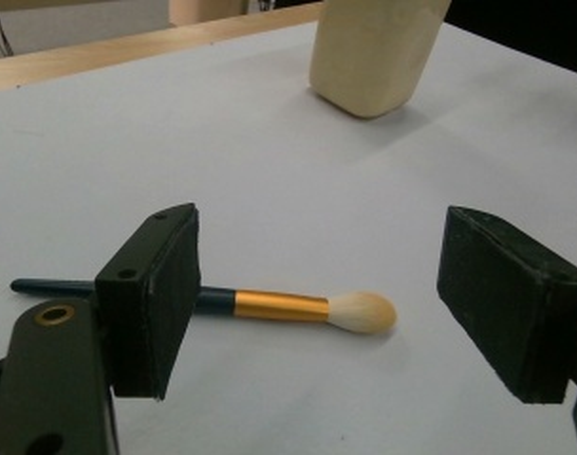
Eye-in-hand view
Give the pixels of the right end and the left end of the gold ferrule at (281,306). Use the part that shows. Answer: (328,310) and (235,302)
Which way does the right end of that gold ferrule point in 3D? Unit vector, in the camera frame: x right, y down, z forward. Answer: [0.99, 0.11, 0.10]
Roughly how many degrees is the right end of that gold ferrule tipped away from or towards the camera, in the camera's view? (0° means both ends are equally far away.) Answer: 6° away from the camera
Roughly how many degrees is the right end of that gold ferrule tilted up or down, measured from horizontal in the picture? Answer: 5° down
